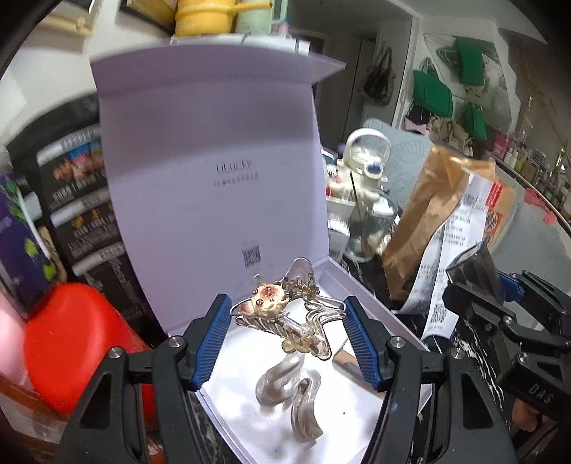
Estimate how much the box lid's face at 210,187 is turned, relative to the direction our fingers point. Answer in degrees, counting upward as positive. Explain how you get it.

Normal (right, down, forward): (0.58, 0.20, -0.79)
Fingers: (-0.02, -0.22, 0.97)
Result: -1

